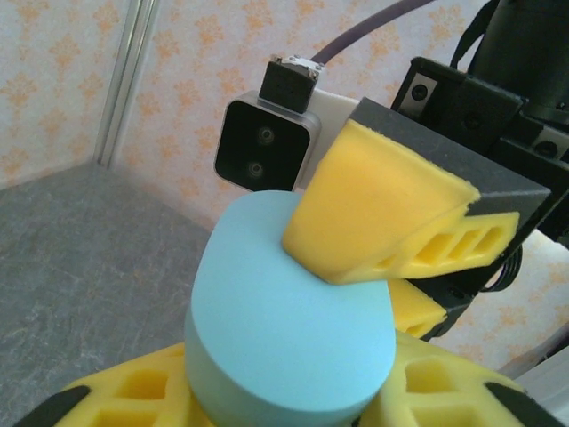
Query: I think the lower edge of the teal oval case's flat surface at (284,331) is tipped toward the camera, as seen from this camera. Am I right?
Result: Yes
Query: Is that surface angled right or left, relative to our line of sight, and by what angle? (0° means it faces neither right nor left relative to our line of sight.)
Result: 17 degrees right
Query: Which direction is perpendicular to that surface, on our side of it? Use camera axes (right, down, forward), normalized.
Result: [0.26, -0.73, -0.63]
